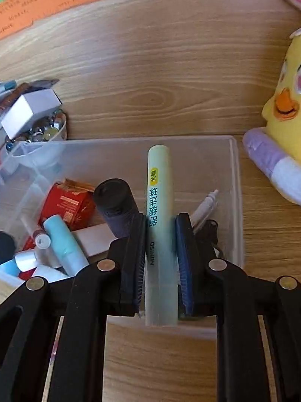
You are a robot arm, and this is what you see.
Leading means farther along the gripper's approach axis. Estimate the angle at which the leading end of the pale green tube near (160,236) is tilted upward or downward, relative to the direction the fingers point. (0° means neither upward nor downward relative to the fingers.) Up by 39°
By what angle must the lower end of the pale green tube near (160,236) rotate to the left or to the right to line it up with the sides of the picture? Turn it left by 1°
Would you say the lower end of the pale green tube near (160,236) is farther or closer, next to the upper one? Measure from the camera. Closer
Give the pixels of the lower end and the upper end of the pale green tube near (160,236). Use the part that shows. (162,325) and (159,144)
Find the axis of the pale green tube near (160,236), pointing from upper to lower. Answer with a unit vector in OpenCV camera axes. x=-0.01, y=0.89, z=-0.45
